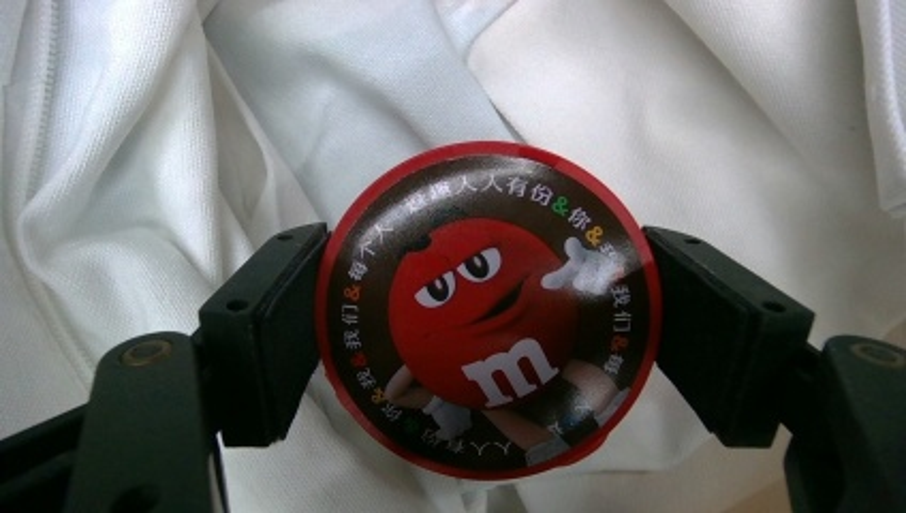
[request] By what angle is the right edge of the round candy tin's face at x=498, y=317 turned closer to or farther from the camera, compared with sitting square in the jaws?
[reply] 2° closer
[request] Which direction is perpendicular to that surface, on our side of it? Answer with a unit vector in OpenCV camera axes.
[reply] x=-0.04, y=0.06, z=-1.00
